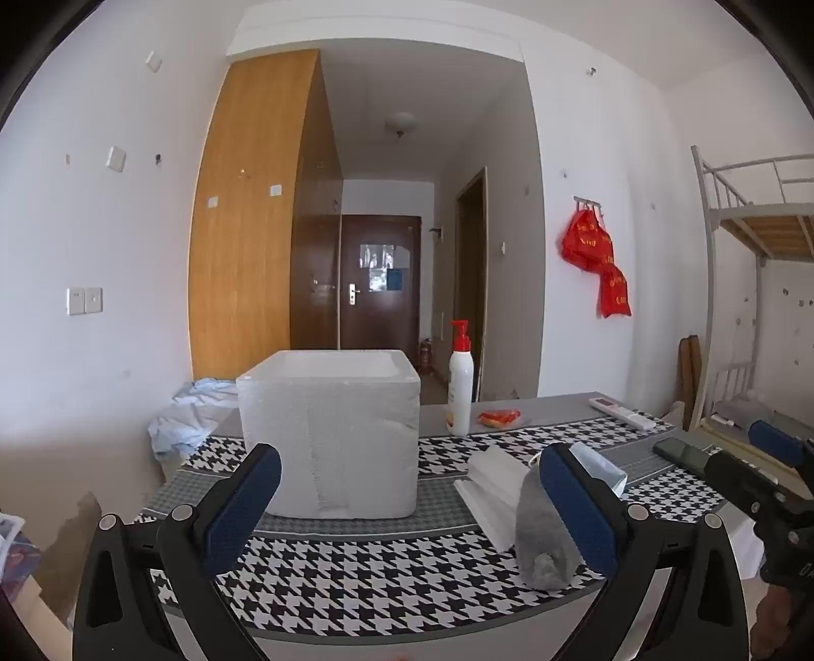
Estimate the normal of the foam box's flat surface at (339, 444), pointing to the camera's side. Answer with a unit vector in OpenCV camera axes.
[0.13, 0.10, -0.99]
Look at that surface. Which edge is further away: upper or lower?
lower
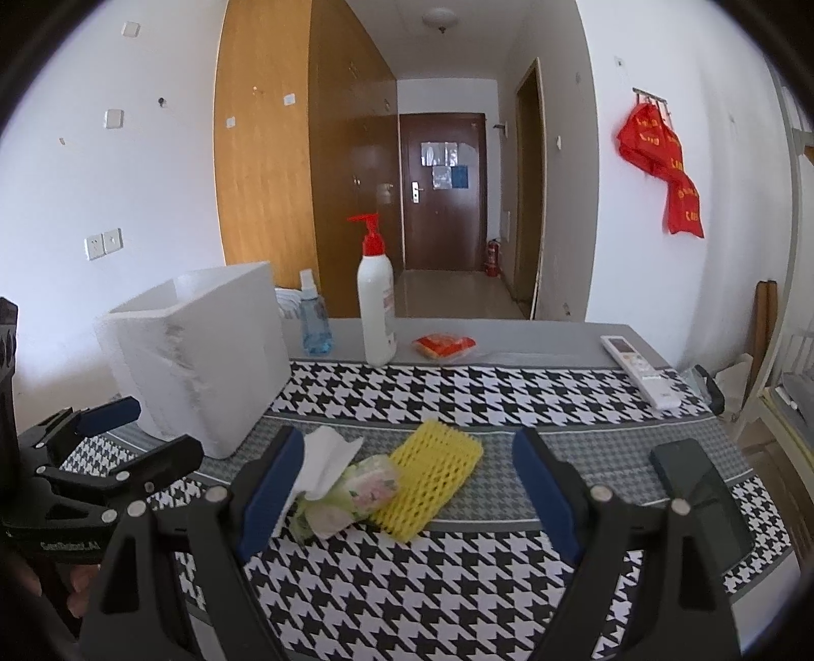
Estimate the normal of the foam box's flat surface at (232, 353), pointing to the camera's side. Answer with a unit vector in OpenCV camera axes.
[0.99, 0.03, -0.15]
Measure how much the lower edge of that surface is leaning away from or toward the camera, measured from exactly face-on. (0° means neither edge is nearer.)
away by 4 degrees
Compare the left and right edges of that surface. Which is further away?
right
